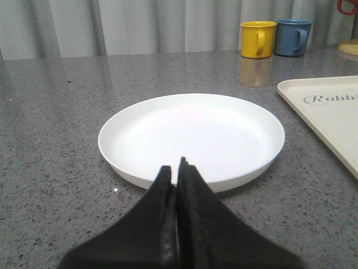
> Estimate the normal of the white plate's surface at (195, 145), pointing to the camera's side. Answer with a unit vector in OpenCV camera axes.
[-0.06, -0.87, -0.49]
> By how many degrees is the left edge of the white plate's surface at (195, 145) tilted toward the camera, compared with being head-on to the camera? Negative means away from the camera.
-4
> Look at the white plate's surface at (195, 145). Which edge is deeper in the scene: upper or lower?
the upper edge
